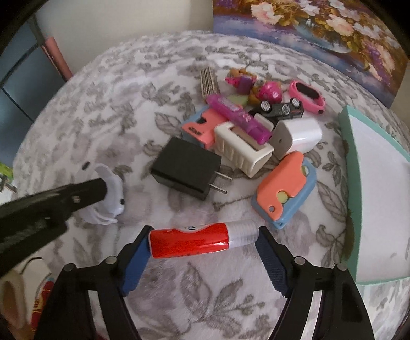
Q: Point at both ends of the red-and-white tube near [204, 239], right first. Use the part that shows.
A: [258, 229] and [149, 245]
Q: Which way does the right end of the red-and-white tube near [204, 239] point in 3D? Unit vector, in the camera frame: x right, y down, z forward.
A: x=0.98, y=-0.07, z=0.19
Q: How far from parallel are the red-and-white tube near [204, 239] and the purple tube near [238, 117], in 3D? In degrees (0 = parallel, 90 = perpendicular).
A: 65°
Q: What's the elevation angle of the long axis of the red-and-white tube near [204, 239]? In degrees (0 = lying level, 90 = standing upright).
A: 13°
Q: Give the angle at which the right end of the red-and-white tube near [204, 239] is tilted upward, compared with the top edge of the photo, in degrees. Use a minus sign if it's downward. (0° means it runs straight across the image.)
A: 8
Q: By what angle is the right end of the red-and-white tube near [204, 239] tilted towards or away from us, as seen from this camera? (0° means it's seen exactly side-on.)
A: Away by 9°
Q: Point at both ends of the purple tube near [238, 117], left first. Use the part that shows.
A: [208, 95] and [267, 141]
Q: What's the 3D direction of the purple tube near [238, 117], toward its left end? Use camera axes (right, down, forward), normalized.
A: x=-0.57, y=-0.68, z=0.46
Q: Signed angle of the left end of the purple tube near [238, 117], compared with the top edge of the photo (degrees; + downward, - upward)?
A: -38
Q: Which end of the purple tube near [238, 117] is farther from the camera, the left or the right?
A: Left
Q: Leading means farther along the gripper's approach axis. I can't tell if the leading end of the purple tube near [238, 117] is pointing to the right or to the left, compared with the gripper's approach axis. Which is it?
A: Left
